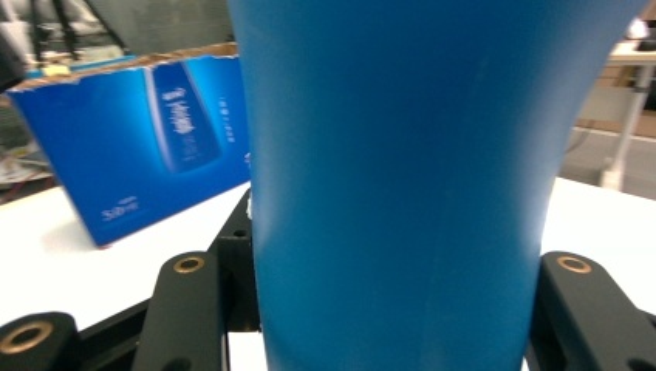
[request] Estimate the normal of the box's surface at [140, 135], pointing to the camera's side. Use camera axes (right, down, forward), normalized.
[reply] [0.65, 0.31, -0.69]
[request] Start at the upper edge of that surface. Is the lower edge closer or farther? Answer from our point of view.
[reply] farther
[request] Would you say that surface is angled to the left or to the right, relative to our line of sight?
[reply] right
